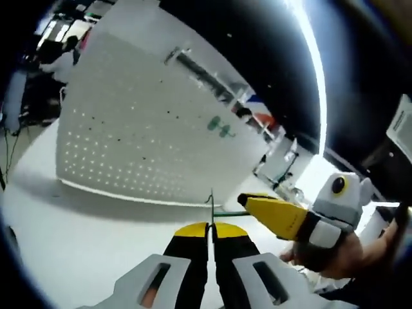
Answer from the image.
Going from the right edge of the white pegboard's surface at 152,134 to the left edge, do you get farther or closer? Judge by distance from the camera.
Closer
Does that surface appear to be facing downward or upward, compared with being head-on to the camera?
Downward
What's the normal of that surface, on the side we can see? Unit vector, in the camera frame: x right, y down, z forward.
[0.47, 0.51, -0.72]
